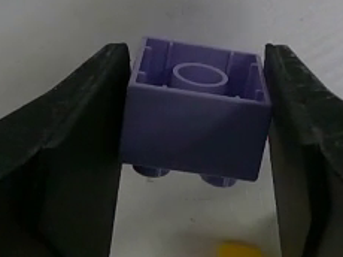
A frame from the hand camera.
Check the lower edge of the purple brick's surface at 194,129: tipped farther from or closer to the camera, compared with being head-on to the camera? Farther
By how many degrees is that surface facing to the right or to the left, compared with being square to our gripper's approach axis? 6 deg left
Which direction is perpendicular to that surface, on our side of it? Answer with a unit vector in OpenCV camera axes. x=-0.16, y=0.44, z=-0.88
